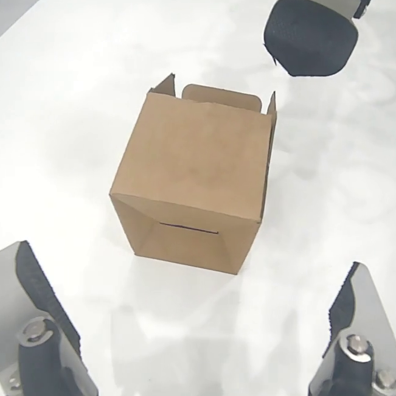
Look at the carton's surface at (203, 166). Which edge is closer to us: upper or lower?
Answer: the lower edge
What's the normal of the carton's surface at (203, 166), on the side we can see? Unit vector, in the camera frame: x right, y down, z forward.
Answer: x=0.04, y=-0.55, z=-0.84
